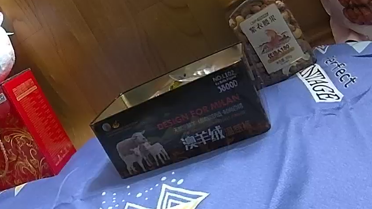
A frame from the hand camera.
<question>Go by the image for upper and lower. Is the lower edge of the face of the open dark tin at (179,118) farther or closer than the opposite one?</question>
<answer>Farther</answer>
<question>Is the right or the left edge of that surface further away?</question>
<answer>The left edge</answer>
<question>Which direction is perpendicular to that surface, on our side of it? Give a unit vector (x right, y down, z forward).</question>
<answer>(-0.15, 0.35, -0.92)</answer>
